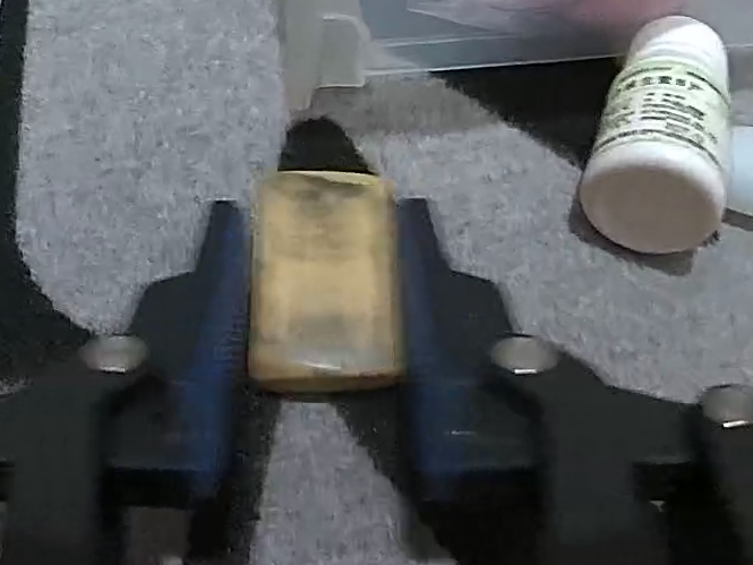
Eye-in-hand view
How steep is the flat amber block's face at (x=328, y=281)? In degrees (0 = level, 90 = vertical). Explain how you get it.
Normal (right, down, forward): x=0.08, y=-0.38, z=-0.92
Up: x=0.11, y=-0.42, z=-0.90
Result: 3°
